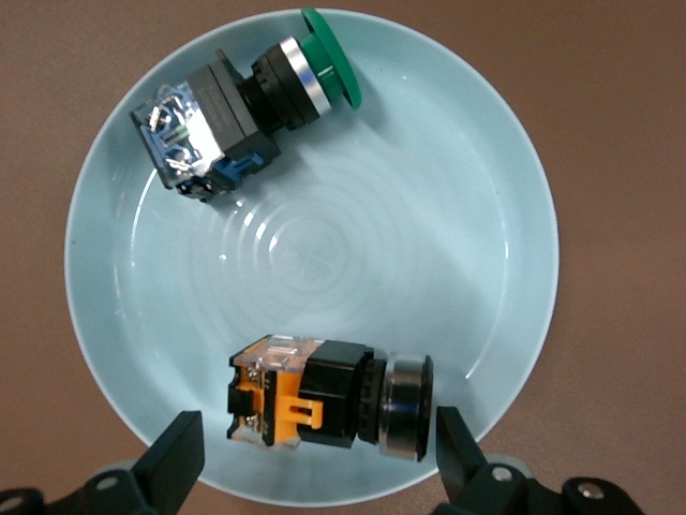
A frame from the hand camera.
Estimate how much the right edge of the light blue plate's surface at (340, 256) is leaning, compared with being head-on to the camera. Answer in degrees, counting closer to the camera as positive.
5

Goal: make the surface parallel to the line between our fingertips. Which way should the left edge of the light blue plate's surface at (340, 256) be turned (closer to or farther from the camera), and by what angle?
Turn it 4 degrees closer to the camera.

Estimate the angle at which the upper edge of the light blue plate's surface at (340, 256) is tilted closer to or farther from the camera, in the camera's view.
2 degrees farther.

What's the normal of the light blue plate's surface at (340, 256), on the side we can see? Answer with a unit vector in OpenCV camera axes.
(-0.07, -0.03, -1.00)

